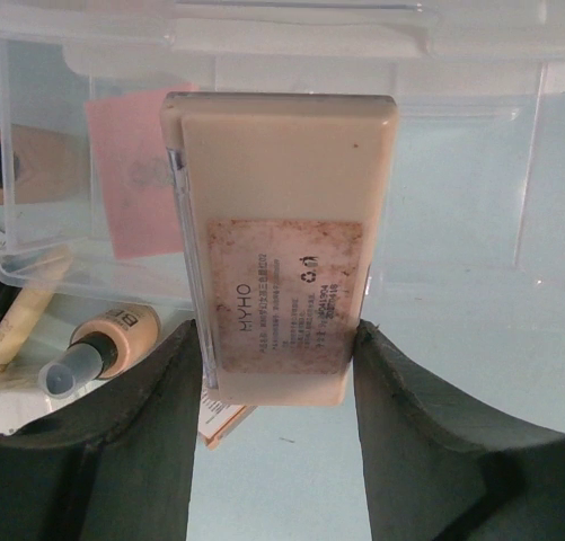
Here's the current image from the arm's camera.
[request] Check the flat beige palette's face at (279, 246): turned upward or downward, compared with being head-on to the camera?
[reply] down
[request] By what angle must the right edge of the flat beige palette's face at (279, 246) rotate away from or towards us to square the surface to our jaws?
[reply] turn it 2° away from us
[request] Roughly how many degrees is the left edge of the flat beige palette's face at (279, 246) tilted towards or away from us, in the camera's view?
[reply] 3° away
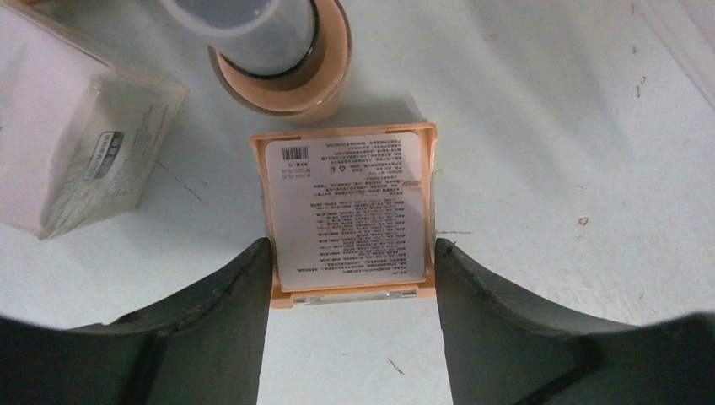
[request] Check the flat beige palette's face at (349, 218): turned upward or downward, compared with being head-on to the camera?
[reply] down
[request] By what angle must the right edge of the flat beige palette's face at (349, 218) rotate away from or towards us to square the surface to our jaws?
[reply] turn it 3° towards us
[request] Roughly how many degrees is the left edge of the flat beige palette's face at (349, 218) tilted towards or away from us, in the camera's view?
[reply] 2° towards
